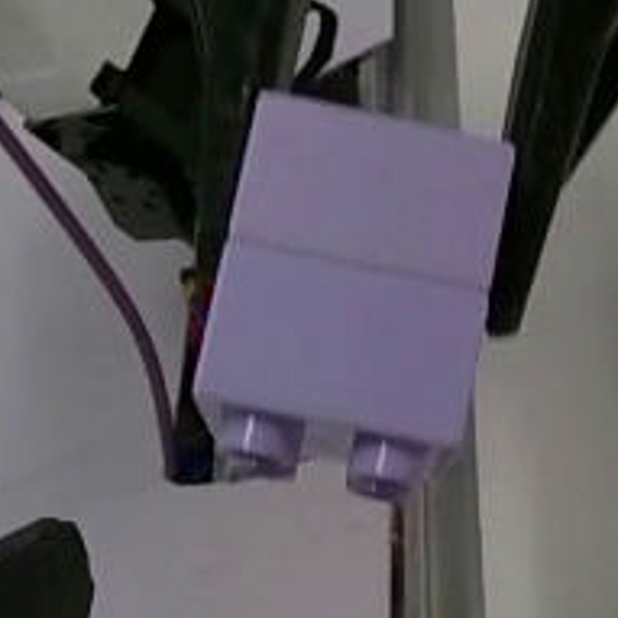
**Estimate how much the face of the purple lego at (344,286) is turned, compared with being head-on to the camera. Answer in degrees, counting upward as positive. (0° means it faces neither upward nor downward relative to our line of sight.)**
15

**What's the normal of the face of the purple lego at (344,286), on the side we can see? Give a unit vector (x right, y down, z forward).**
(0.01, -0.24, -0.97)

